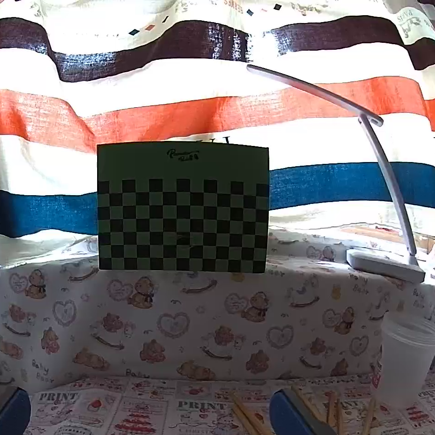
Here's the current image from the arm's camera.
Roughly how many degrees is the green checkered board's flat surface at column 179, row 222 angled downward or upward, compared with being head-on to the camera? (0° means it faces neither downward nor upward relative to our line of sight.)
3 degrees down
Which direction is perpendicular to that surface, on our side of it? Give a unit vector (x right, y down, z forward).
x=0.14, y=0.04, z=-0.99
